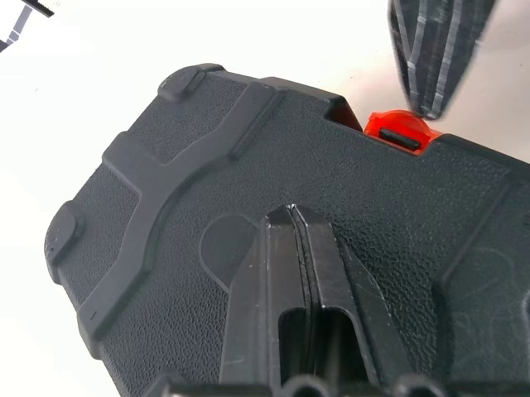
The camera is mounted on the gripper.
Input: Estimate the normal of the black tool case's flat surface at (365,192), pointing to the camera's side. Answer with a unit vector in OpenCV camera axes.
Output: (-0.38, -0.40, -0.83)
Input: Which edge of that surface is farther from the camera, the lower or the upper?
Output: Upper
